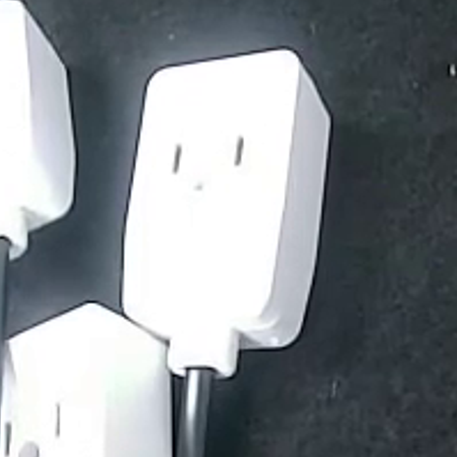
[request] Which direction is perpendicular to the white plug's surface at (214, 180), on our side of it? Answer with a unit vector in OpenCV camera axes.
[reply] (-0.37, -0.44, -0.81)
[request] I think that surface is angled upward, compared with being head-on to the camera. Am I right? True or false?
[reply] true
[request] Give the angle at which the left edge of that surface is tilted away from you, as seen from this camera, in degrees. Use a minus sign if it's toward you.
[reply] 26
